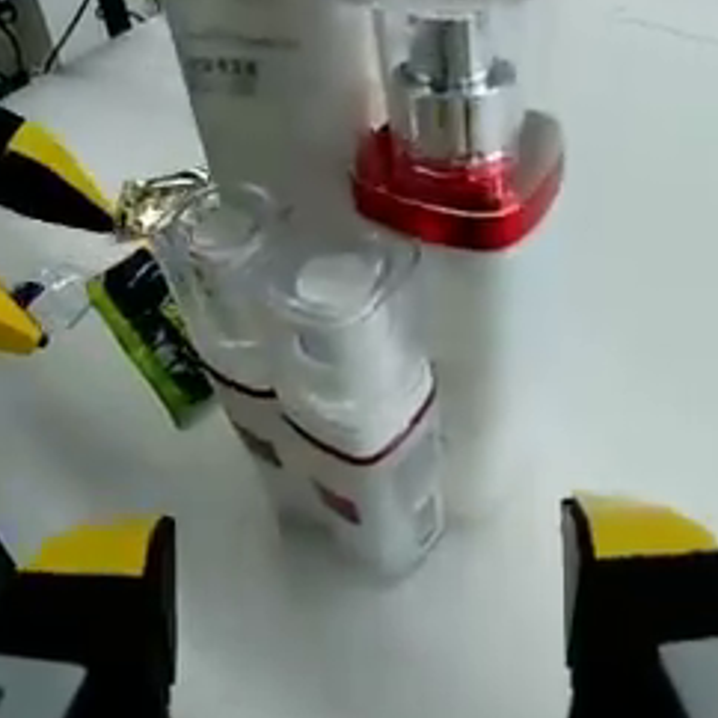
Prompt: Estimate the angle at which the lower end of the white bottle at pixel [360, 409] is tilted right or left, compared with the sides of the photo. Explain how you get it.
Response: Ends: lower [395, 577]; upper [327, 239]
Result: 11 deg right.

